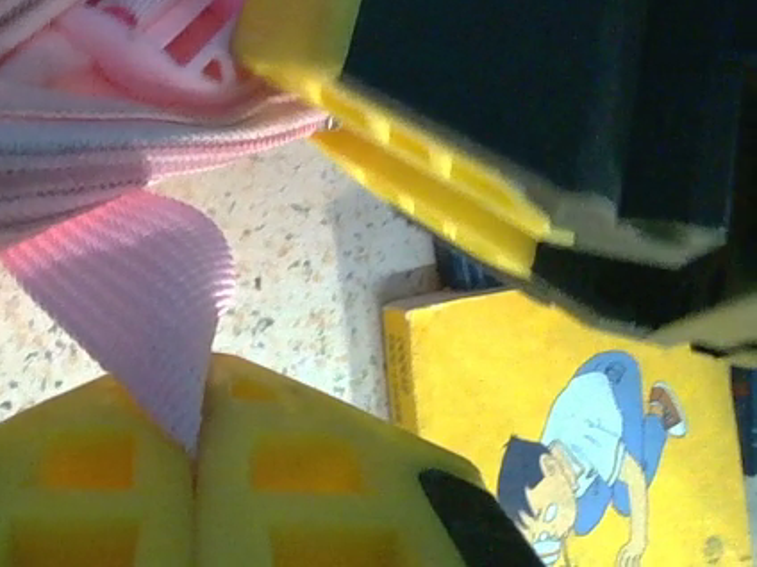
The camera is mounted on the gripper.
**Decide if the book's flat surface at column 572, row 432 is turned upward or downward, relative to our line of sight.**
down

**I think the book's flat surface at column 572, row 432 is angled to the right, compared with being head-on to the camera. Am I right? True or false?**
true

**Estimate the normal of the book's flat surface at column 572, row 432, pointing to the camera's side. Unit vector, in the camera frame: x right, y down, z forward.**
[0.60, 0.10, -0.79]

